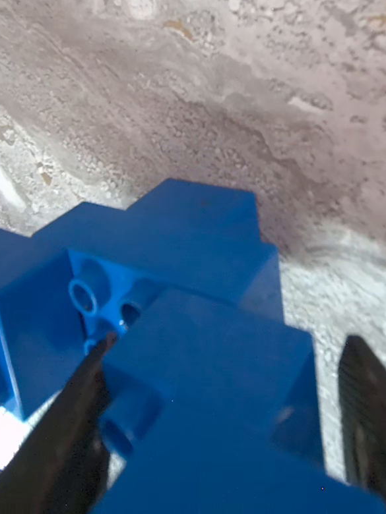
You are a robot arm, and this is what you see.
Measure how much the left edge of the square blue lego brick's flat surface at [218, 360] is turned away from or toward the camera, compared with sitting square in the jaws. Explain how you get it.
Normal (right, down, forward): [-0.09, -0.79, -0.60]
Line between the fingertips: [1.00, 0.02, -0.07]
Result: 3° away

